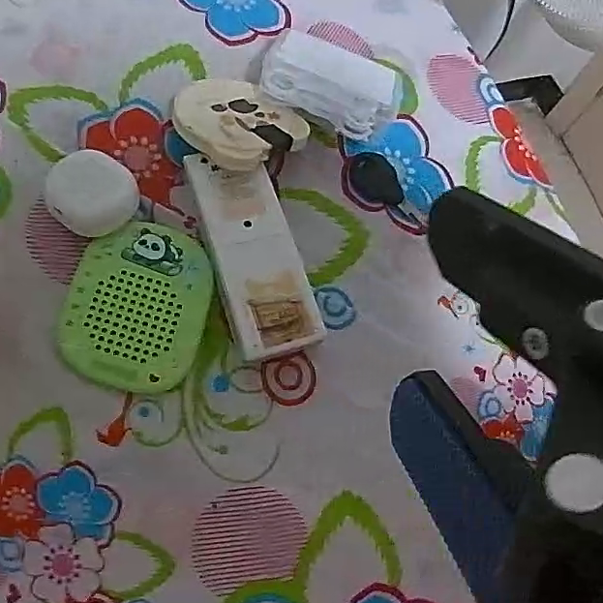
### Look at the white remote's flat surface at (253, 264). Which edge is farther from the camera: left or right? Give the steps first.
Normal (right, down, forward): (0.25, -0.32, -0.91)
Result: right

